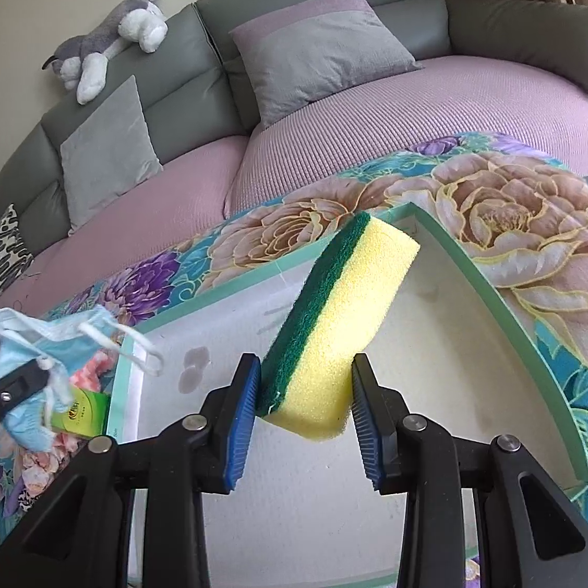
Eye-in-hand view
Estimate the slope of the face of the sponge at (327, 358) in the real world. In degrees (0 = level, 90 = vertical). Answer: 50 deg
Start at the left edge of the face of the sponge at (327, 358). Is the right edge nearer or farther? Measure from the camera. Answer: farther
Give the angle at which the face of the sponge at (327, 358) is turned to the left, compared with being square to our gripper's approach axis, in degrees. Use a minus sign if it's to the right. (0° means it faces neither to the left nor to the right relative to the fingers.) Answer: -14
